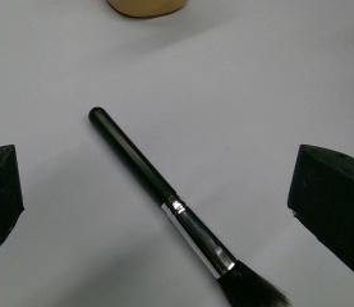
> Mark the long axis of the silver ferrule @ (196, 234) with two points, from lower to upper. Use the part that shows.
(227, 271) and (168, 200)
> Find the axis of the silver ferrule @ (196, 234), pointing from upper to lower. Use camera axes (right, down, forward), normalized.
[0.65, 0.72, -0.25]
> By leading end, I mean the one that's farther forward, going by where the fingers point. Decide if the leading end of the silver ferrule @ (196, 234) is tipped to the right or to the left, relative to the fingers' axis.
left
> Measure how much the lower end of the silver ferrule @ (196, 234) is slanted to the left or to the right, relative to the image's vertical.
right by 40 degrees
